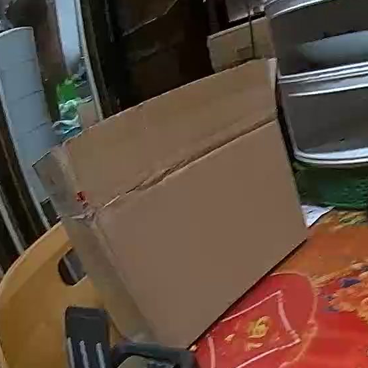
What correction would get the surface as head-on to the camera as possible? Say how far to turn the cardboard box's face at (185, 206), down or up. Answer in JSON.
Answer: {"turn": "up", "degrees": 2}
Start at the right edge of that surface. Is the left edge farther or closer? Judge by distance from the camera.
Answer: Closer.
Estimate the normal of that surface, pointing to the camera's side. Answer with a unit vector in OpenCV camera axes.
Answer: (0.51, -0.01, -0.86)
